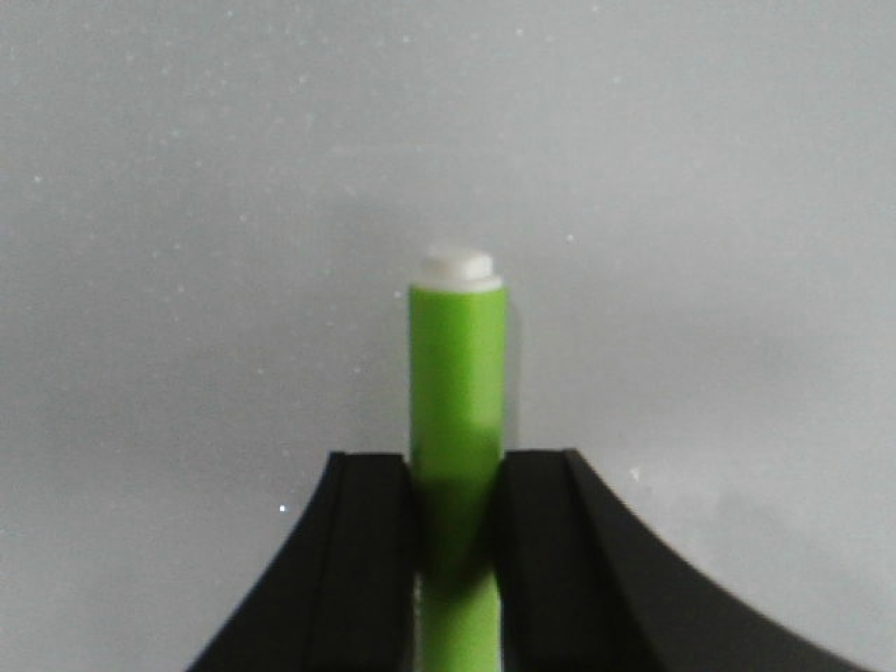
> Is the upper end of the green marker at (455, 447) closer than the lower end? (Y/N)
Y
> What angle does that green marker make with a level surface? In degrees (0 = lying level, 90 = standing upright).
5°
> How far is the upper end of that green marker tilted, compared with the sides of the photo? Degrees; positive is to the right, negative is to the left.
0
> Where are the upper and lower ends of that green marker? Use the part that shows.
(454, 249) and (455, 671)
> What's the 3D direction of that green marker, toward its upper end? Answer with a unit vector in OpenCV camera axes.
x=0.00, y=-0.95, z=-0.30
